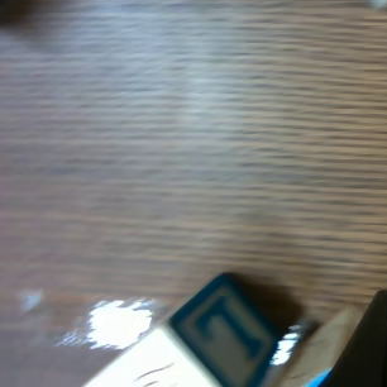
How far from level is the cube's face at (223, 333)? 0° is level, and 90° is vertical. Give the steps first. Normal (right, down, forward): [0.62, -0.59, -0.52]
Up: [-0.49, 0.23, -0.84]
Result: 90 degrees
